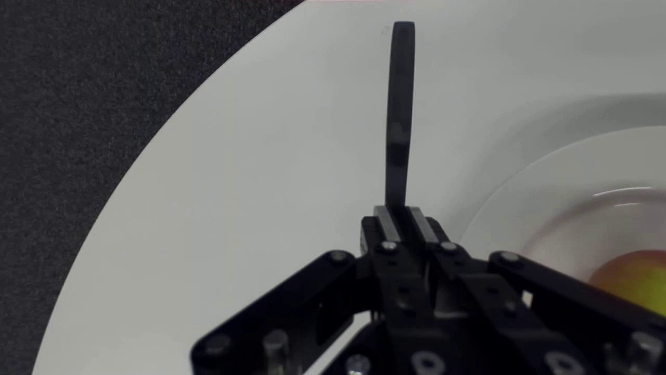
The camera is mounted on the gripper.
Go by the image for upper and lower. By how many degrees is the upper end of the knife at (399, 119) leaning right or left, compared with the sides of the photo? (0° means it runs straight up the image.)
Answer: right by 2 degrees
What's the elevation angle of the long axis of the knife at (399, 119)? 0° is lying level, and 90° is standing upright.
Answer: 10 degrees
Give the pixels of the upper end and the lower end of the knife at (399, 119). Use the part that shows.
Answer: (403, 21) and (395, 208)
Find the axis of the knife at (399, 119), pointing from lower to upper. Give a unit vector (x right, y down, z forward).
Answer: x=0.02, y=-0.99, z=-0.13
